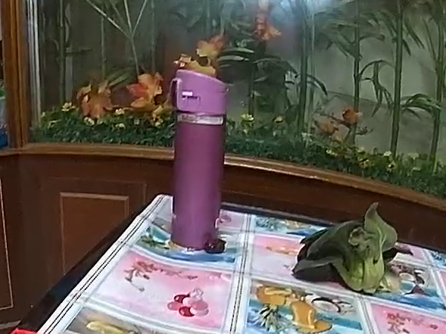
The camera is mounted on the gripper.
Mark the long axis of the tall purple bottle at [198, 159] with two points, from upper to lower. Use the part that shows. [201, 70] and [192, 248]
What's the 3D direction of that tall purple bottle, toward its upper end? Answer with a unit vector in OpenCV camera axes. (0.09, -0.98, -0.18)
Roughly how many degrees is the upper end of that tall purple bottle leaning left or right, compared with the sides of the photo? 3 degrees right
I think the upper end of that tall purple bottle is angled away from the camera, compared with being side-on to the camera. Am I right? No
